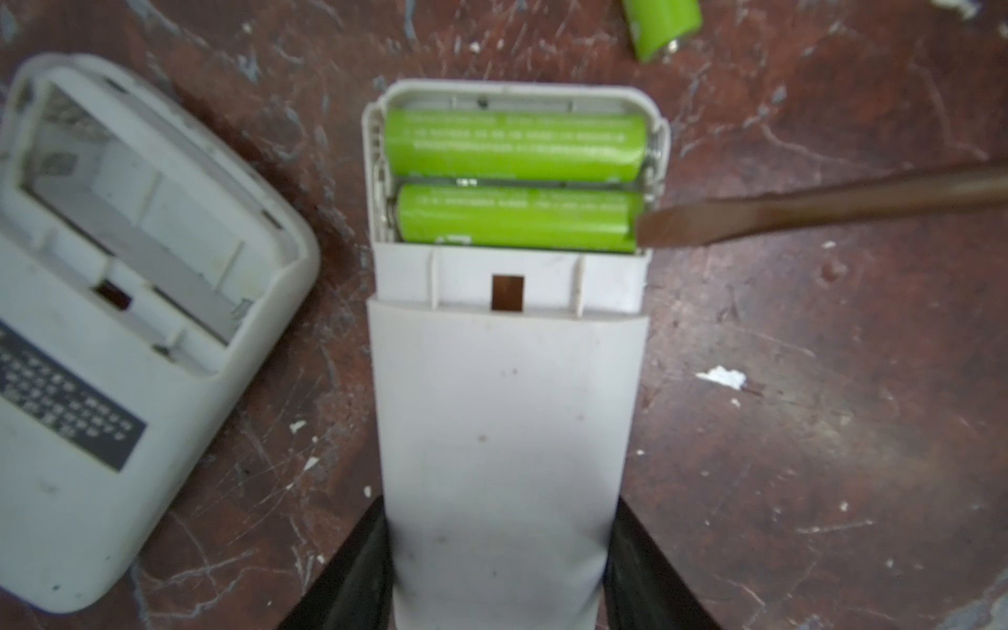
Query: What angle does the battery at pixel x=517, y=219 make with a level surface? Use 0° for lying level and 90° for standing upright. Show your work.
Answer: Ends: left x=396, y=211; right x=641, y=227
Axis, right to left (right, down, forward): (-1.00, -0.07, 0.05)
Up: (-0.06, 0.30, -0.95)
Result: 1°
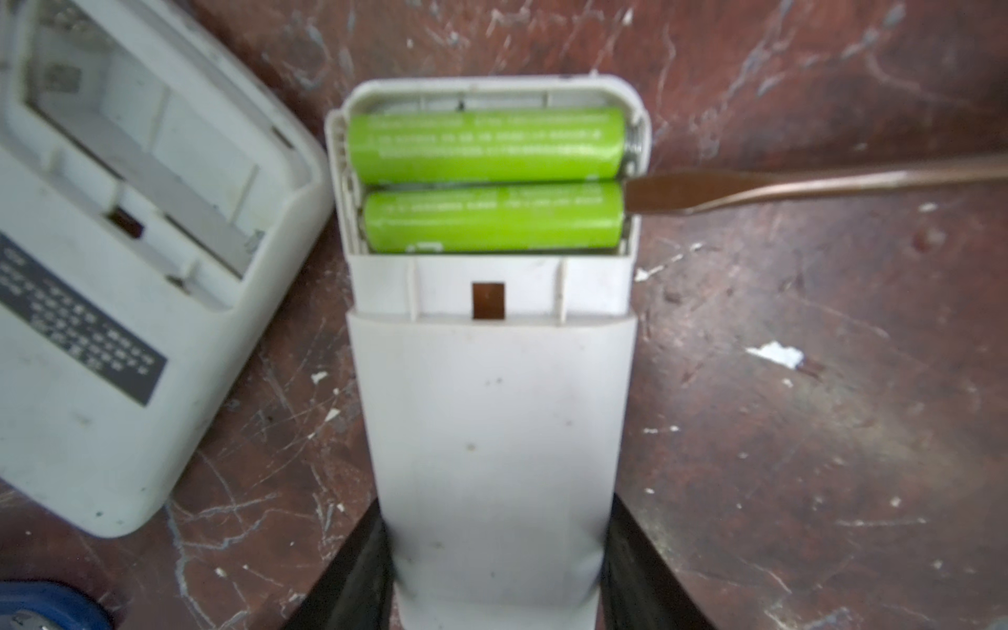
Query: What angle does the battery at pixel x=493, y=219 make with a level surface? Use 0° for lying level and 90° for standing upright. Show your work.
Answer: Ends: left x=363, y=226; right x=623, y=213
Axis, right to left (right, down, forward): (-0.99, 0.02, 0.11)
Up: (-0.13, 0.38, -0.92)
Result: 2°
